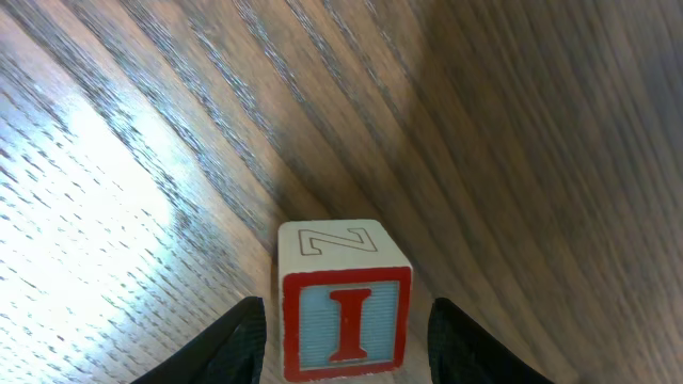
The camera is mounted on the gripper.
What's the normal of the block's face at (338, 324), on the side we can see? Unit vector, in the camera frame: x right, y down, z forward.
(0.18, 0.25, -0.95)

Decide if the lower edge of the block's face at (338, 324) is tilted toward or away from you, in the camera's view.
Away

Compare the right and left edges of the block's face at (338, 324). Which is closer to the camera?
Left

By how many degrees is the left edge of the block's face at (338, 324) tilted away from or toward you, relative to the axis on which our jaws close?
Toward by 11°

